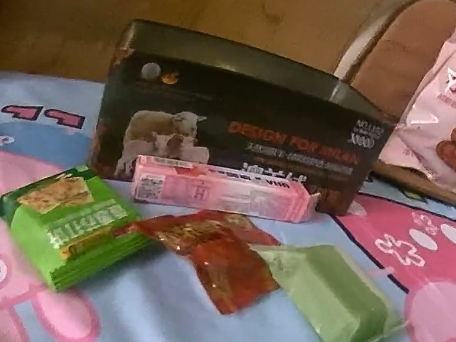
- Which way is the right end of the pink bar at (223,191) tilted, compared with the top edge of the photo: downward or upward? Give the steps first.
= Ends: right (316,208); left (131,178)
Result: downward
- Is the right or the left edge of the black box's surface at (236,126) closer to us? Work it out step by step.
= Normal (right, down, forward): [0.18, 0.44, -0.88]
Result: the left edge
